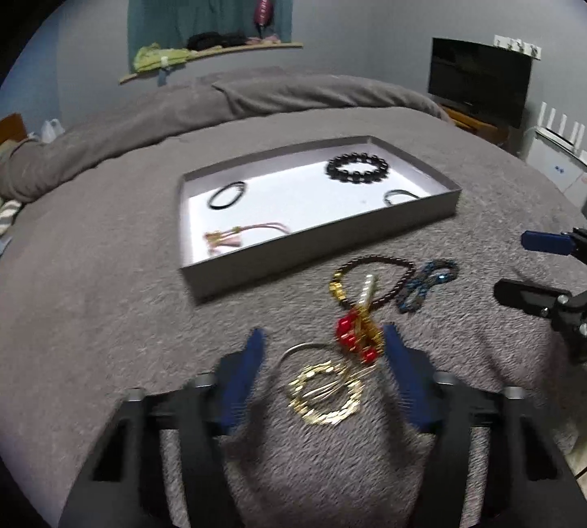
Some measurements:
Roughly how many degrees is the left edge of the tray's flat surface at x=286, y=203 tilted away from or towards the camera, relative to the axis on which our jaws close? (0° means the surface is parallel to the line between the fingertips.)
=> 0°.
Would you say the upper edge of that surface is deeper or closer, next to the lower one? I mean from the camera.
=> Deeper.
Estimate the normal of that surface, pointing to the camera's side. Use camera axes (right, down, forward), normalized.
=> [-0.08, -0.69, -0.72]
